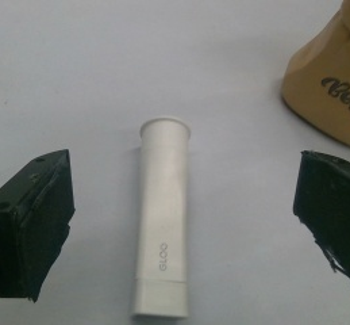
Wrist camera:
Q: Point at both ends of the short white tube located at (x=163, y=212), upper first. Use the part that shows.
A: (x=165, y=118) and (x=161, y=316)
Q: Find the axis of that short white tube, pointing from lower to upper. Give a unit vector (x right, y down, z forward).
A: [0.00, -0.84, 0.54]
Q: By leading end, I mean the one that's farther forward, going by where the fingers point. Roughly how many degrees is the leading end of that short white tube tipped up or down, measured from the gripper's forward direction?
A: Up by 40°.
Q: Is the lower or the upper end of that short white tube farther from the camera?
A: The upper end.
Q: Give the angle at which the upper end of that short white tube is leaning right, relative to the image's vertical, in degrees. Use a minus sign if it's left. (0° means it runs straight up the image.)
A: 1
